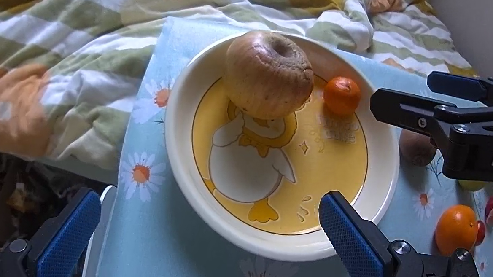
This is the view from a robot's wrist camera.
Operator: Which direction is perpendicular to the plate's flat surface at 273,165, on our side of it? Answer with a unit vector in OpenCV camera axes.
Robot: (0.20, -0.41, -0.89)
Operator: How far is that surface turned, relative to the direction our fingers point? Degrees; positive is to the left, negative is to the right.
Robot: -6
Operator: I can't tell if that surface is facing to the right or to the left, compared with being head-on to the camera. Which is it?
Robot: Right.
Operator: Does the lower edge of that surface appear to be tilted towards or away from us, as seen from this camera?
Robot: Towards.
